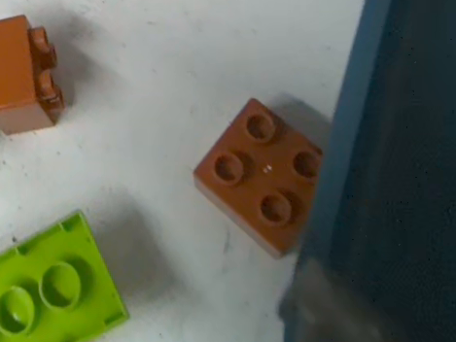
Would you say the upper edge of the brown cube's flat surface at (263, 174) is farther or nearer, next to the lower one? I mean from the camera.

Farther.

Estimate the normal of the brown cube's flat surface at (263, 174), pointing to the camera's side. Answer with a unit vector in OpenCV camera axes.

(0.05, -0.19, -0.98)

